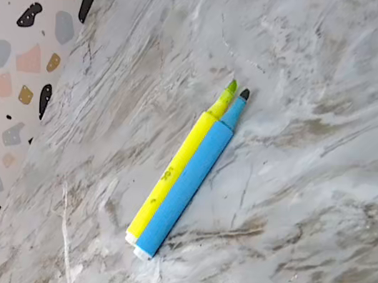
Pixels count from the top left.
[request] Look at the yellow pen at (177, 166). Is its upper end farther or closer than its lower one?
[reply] farther
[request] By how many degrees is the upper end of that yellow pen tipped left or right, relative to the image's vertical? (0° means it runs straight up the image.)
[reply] 34° right
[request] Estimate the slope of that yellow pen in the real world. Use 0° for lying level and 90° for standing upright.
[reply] 3°
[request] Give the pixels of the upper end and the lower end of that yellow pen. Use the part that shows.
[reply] (235, 80) and (126, 240)
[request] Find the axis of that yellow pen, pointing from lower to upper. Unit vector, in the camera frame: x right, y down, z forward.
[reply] [0.58, -0.78, 0.23]
